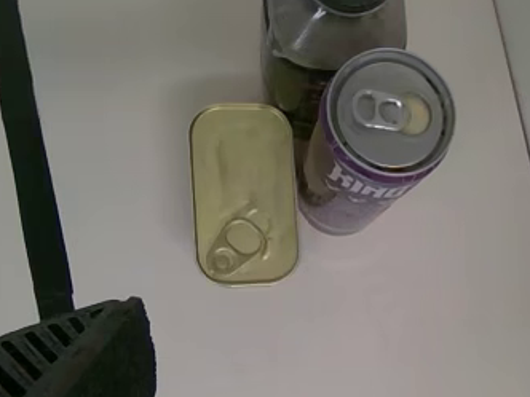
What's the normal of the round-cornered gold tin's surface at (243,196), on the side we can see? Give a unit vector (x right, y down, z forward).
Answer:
x=0.01, y=-0.18, z=-0.98
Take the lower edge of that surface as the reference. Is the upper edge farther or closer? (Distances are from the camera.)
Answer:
Farther.
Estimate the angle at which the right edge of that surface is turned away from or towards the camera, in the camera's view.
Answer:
1 deg towards.
